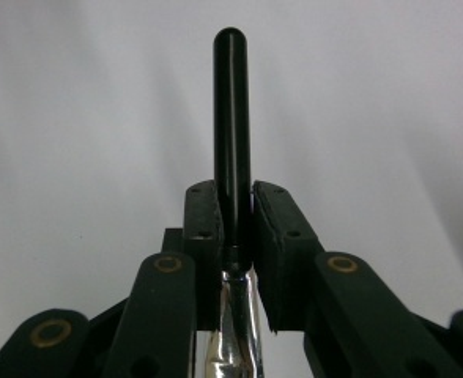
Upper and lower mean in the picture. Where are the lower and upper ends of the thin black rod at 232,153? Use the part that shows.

237,270 and 226,29

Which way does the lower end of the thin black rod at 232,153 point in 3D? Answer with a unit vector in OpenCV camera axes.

x=0.04, y=1.00, z=-0.04

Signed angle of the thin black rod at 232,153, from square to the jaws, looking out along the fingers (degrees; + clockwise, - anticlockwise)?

-3

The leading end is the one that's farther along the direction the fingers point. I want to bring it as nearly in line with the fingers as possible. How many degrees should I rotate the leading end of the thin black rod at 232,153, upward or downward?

Turn it 70 degrees down

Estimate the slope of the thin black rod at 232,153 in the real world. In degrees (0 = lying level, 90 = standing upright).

6 degrees

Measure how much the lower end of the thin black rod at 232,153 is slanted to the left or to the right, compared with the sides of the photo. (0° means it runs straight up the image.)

3 degrees right

